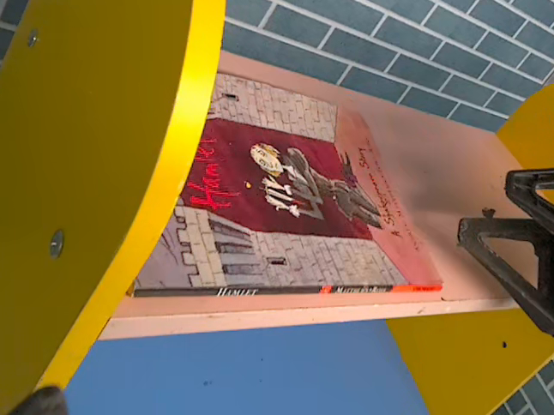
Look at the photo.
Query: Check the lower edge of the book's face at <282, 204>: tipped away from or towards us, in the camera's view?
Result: towards
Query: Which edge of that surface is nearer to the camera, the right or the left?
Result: left
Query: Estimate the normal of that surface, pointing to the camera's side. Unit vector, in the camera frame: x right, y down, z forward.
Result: (0.49, -0.65, -0.58)
